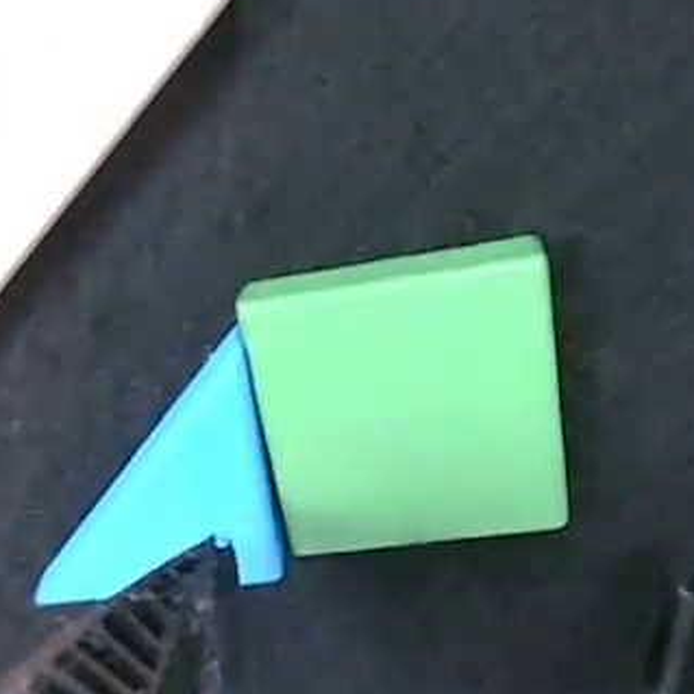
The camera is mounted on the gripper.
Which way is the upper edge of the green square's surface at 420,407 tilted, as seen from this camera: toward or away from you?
toward

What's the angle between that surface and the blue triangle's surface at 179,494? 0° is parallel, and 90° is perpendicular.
4°

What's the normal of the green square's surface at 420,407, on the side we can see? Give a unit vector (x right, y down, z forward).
x=-0.04, y=0.38, z=-0.92

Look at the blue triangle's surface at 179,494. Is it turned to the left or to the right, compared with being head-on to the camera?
left

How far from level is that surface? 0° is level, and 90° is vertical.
5°

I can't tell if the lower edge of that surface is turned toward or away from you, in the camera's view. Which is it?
away

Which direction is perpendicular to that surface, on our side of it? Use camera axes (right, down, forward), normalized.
x=-0.09, y=0.36, z=-0.93

